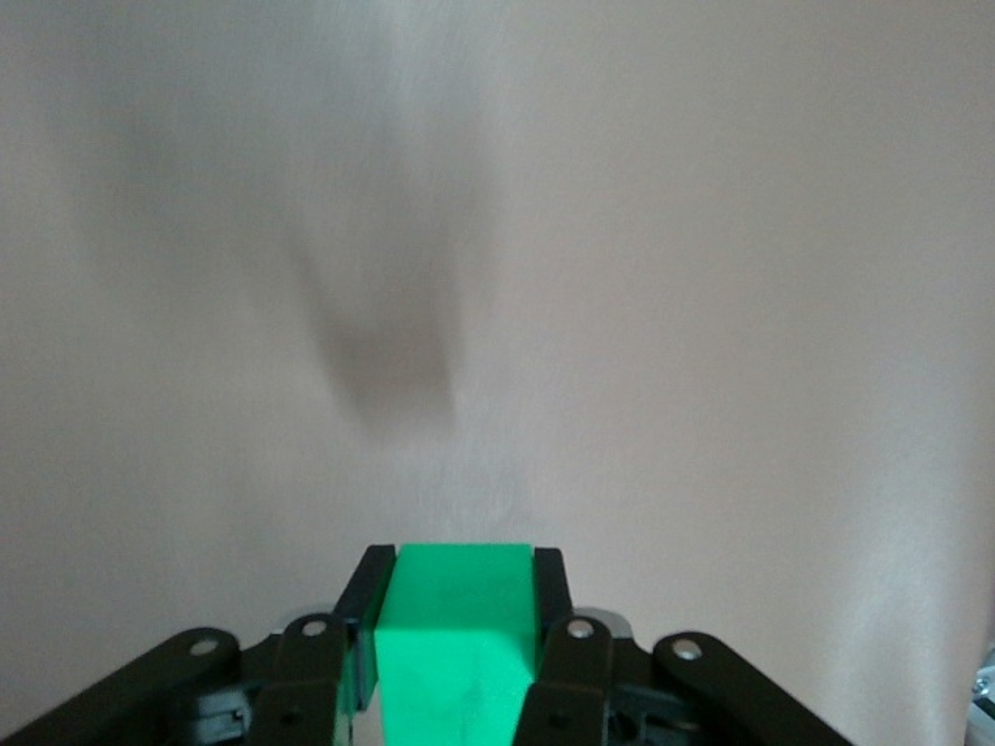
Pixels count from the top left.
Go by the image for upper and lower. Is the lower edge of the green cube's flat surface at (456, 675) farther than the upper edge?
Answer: yes
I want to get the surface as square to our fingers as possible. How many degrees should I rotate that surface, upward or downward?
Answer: turn it up by 6°
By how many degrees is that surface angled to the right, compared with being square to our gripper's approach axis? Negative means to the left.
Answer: 0
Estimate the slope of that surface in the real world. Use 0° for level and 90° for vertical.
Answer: 11°
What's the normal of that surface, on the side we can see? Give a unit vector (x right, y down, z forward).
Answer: x=0.00, y=0.18, z=-0.98
